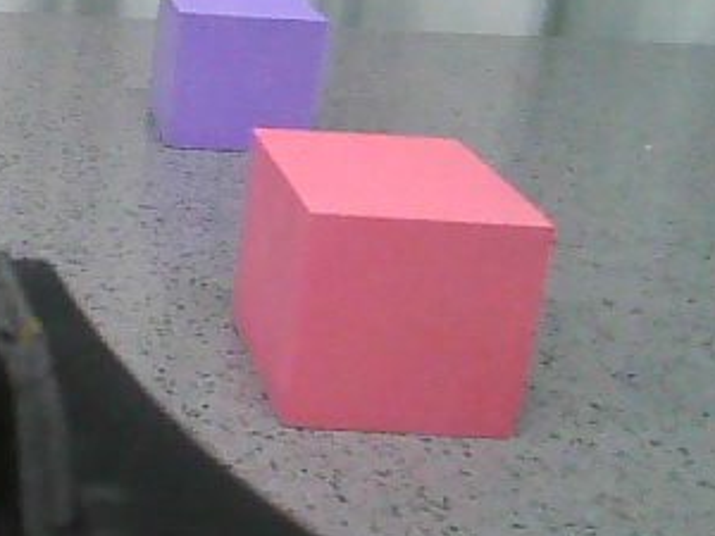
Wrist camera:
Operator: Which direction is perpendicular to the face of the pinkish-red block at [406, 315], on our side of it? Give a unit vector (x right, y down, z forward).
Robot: (0.27, 0.45, -0.85)
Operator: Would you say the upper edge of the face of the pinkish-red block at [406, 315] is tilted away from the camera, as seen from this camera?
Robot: No.
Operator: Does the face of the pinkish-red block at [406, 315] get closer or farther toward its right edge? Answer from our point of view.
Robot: Farther.
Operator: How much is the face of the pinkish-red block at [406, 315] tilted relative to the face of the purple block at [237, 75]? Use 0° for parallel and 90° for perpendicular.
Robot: 1 degree.
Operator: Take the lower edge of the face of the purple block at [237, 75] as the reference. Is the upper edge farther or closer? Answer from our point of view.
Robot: Closer.
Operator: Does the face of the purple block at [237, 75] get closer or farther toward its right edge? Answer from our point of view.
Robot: Farther.
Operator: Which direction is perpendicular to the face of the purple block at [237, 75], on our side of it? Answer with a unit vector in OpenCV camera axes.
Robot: (0.26, 0.45, -0.85)
